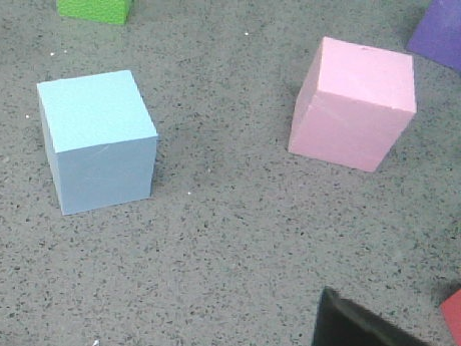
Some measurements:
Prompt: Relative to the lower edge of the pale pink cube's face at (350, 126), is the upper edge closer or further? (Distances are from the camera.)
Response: closer

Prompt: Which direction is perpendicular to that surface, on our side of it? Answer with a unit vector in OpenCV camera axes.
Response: x=-0.19, y=0.72, z=-0.67

